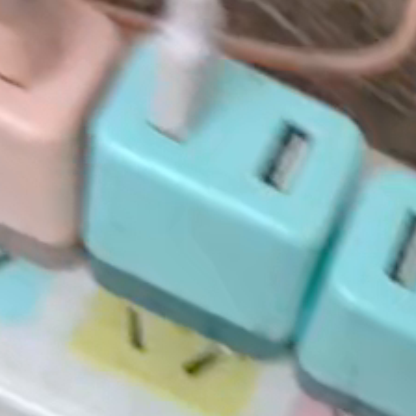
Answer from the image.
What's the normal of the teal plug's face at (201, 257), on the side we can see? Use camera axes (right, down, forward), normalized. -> x=-0.42, y=0.73, z=-0.55
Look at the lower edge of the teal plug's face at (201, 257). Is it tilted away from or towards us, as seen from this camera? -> Away from us.
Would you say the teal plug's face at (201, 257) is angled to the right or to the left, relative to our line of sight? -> To the left.
